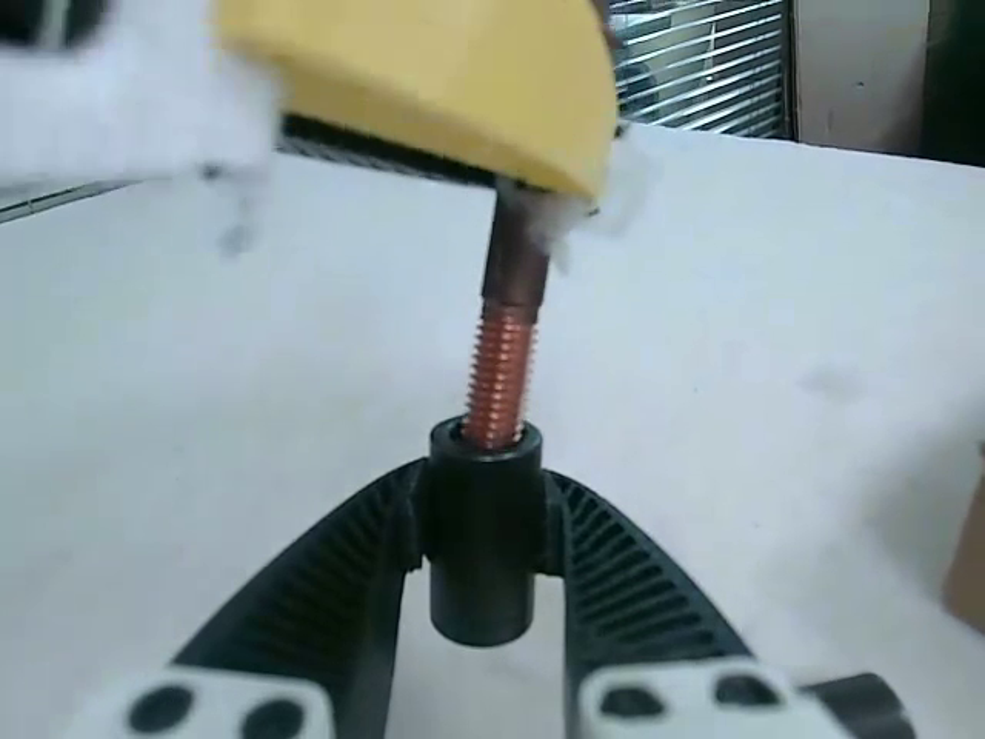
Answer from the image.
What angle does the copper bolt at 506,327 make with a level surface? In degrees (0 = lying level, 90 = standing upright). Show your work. Ends: upper 522,201; lower 492,450
Axis, lower to upper (right, down, forward): x=0.11, y=-0.98, z=-0.18
Up: x=-0.13, y=-0.82, z=-0.55
Result: 63°
